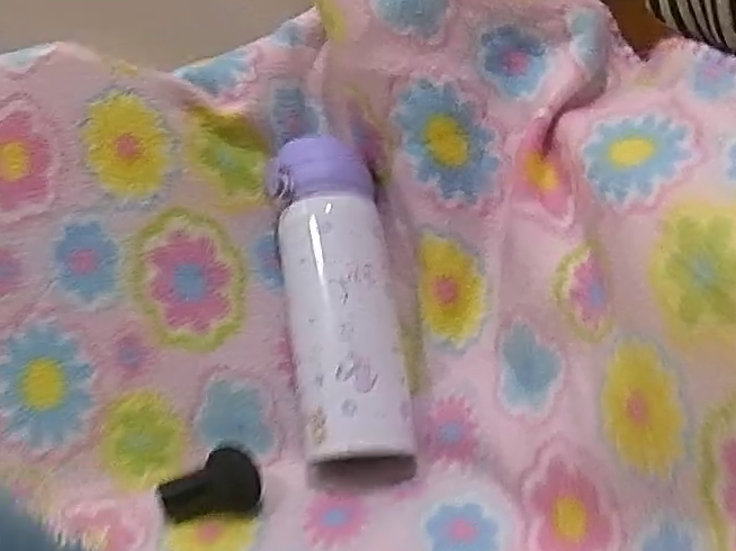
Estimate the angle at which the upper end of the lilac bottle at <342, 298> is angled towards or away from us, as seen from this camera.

22° away from us

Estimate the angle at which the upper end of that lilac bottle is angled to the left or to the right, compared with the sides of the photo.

9° to the left

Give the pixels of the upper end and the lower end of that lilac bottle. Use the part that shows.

<312, 135> and <362, 463>

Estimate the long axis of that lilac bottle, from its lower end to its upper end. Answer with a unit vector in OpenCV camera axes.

[-0.13, -0.91, 0.38]

